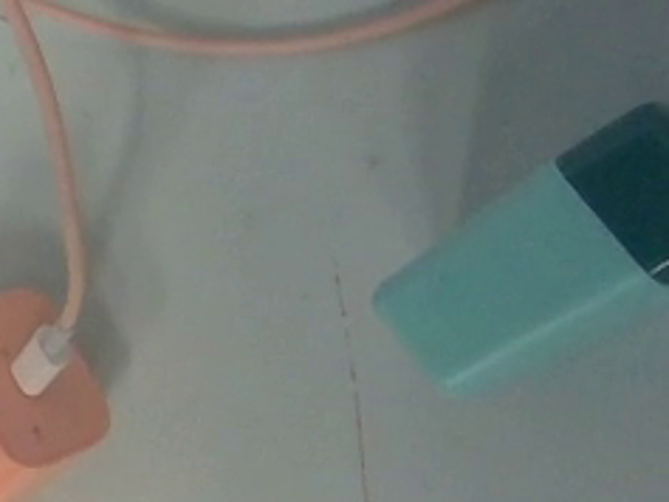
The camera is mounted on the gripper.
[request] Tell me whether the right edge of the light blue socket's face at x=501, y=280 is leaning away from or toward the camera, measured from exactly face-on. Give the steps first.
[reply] Normal (right, down, forward): [-0.40, 0.10, -0.91]
Result: toward
